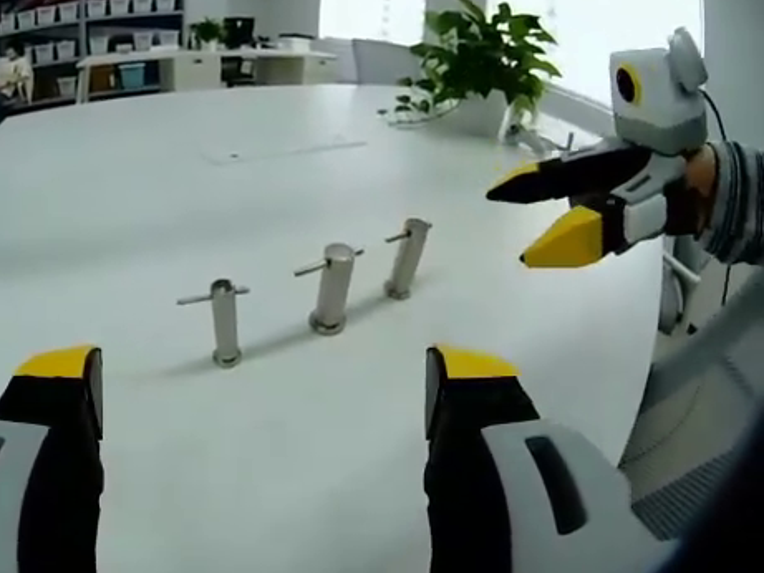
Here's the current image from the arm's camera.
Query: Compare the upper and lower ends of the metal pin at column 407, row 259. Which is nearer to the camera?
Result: Upper.
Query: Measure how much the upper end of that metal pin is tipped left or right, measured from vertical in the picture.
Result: 18° right.
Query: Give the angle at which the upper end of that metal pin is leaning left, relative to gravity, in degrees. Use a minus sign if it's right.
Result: 0
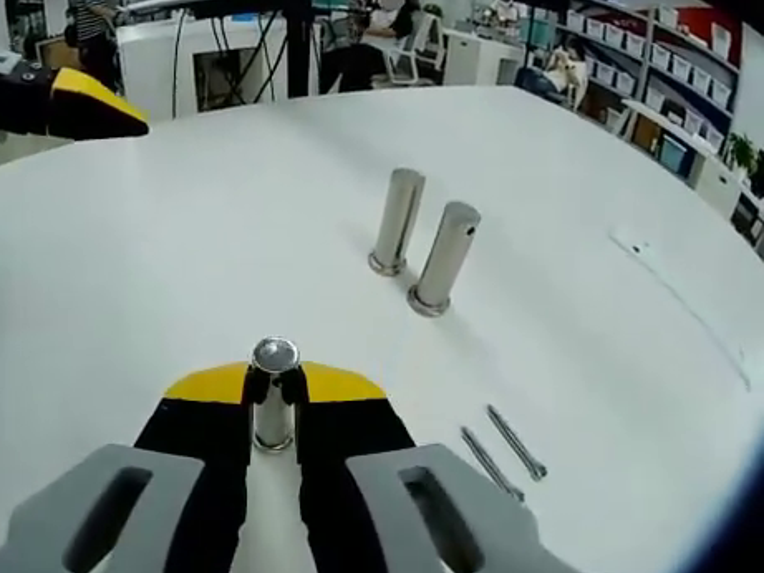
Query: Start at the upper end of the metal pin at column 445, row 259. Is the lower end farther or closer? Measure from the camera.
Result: Farther.
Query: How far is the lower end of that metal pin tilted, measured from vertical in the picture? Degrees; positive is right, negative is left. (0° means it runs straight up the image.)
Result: -20
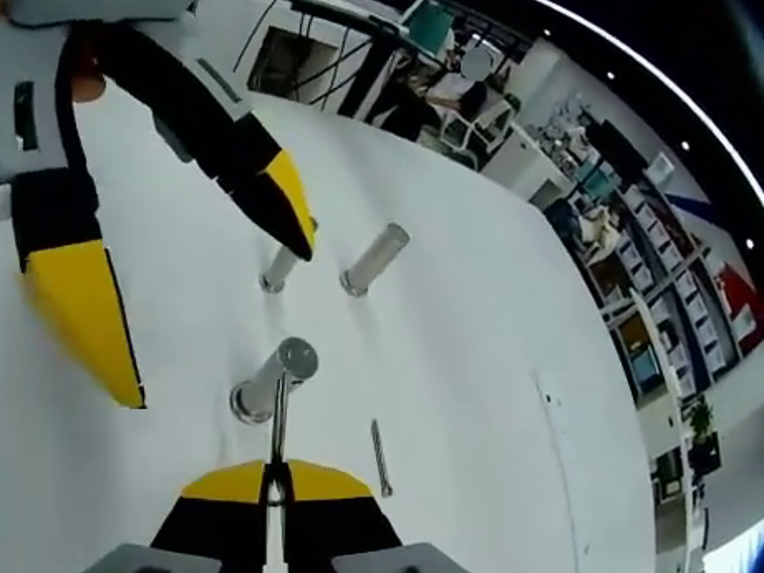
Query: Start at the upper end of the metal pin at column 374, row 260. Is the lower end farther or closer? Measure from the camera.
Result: Farther.
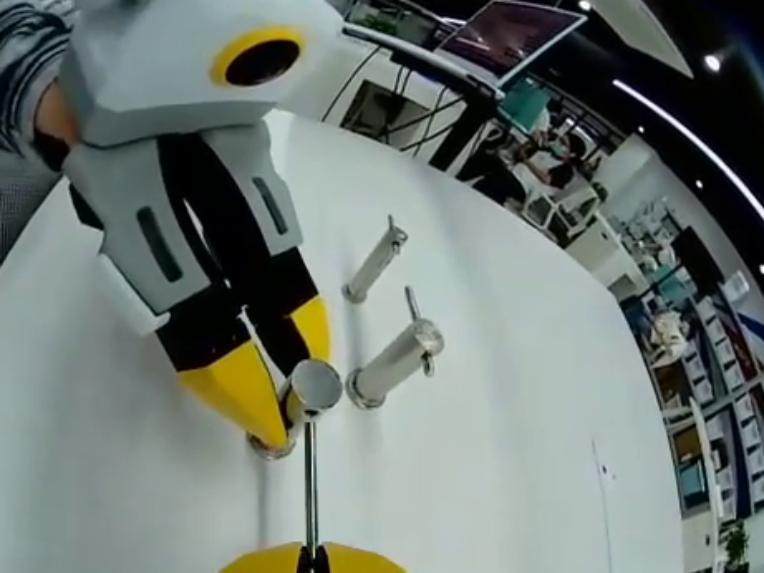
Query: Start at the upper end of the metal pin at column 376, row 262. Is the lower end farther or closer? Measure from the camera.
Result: Farther.
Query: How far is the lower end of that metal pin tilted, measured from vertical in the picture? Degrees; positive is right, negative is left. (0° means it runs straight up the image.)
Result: -36
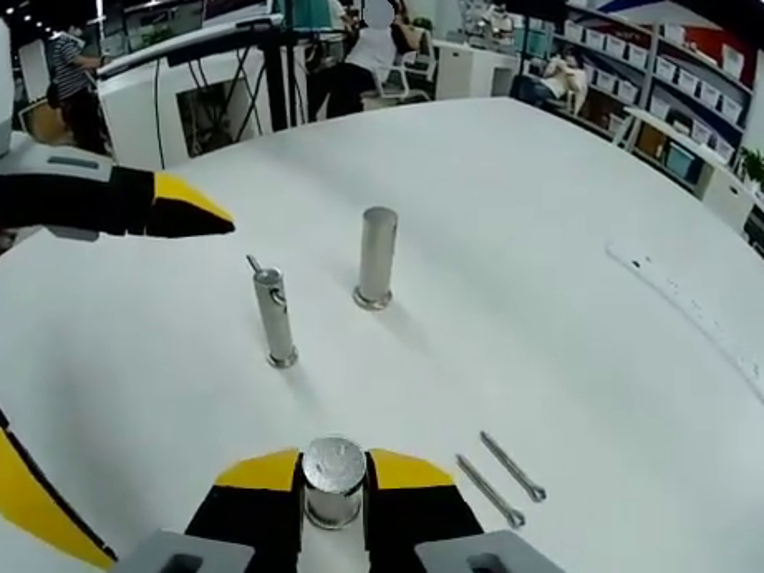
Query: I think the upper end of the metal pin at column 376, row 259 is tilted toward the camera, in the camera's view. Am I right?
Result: Yes.
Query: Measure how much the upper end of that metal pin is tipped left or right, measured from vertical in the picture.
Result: 6° right.
